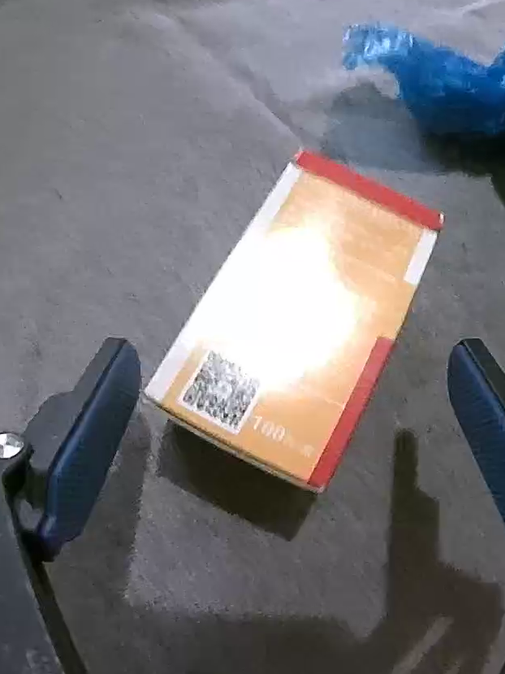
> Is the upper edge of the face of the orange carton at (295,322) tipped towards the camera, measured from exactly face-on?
Nope.
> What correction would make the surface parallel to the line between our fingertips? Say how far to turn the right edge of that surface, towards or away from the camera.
Turn it 5° towards the camera.
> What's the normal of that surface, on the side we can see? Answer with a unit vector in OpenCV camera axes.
[0.03, -0.27, -0.96]
